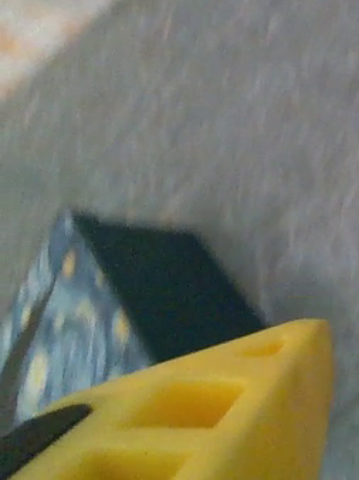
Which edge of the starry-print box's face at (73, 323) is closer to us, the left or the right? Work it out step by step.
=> Normal (right, down, forward): [-0.85, -0.12, -0.51]
Result: The right edge.
